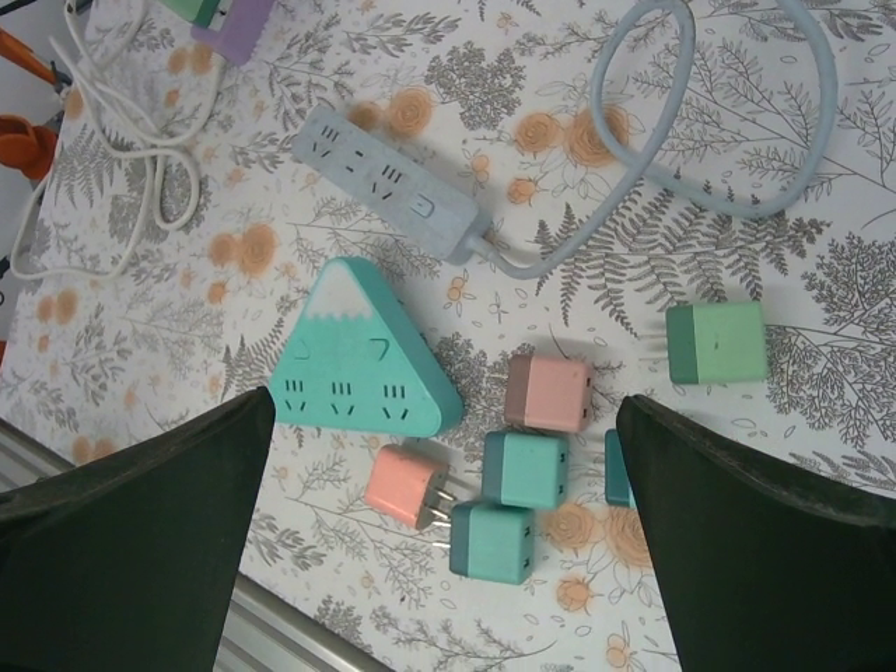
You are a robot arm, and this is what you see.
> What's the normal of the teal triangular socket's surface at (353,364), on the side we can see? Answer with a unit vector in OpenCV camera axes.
(-0.45, 0.07, -0.89)
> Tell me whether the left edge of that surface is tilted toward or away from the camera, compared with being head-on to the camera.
away
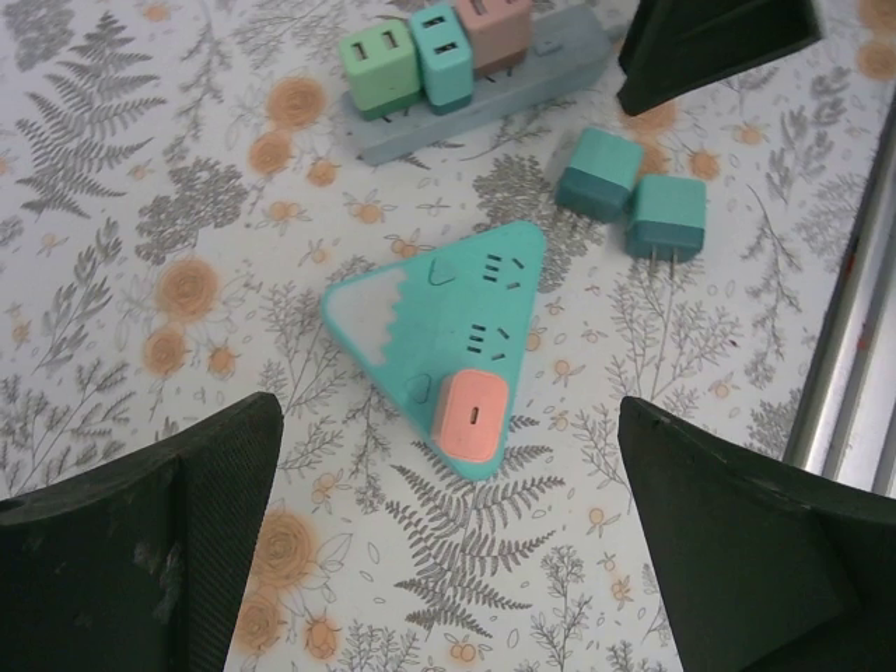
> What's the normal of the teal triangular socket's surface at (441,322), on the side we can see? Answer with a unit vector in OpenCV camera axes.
(0.15, -0.16, -0.98)
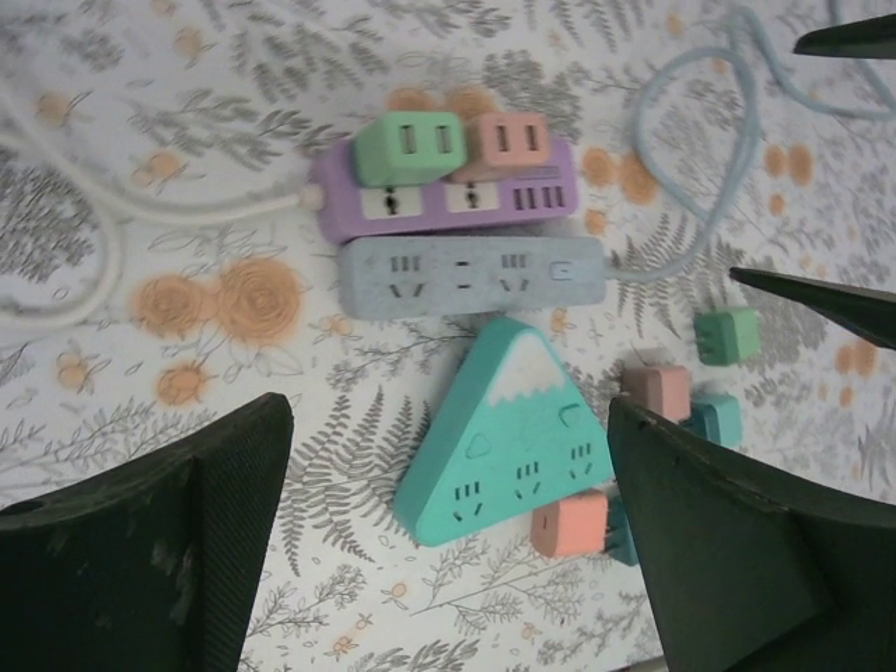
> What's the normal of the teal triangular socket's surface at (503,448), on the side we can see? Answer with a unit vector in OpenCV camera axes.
(0.49, 0.21, -0.84)
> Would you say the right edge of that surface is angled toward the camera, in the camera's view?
nope
